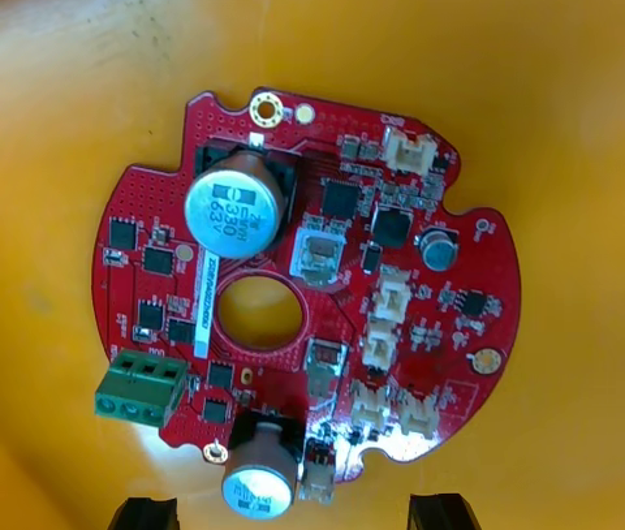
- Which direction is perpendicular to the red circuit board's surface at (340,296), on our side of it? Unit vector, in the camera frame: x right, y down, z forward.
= x=-0.07, y=0.40, z=-0.91
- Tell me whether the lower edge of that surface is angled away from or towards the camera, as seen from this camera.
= Away from the camera
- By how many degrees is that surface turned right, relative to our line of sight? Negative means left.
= -2
